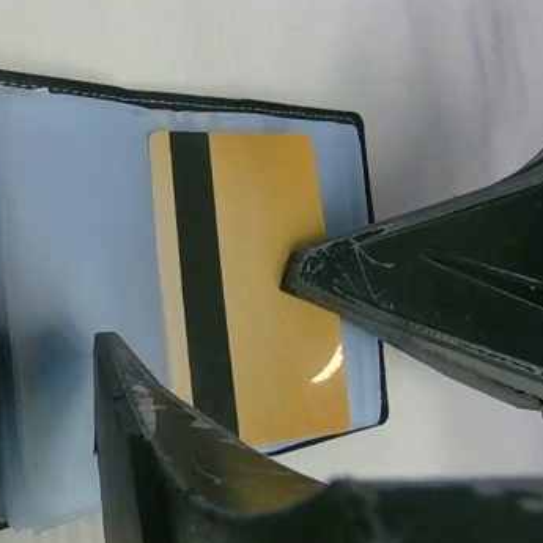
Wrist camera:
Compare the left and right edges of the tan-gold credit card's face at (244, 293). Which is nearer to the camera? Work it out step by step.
Normal (right, down, forward): [0.74, -0.05, -0.67]
Result: left
